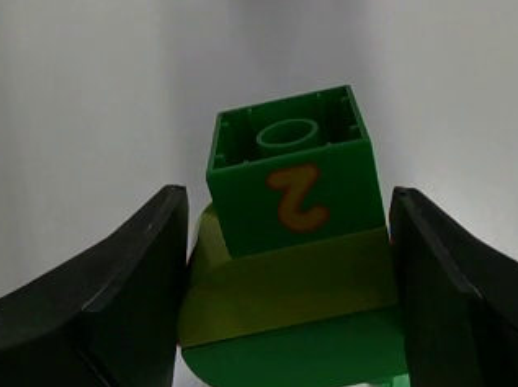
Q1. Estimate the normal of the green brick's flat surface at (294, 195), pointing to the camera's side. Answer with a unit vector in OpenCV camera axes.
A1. (0.01, 0.55, -0.83)

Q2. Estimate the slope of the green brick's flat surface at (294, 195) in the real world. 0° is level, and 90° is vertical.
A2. 34°

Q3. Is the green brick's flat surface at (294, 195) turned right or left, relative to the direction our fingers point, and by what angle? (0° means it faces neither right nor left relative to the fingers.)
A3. right by 4°

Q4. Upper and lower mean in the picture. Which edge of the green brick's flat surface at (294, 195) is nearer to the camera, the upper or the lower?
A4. the upper edge

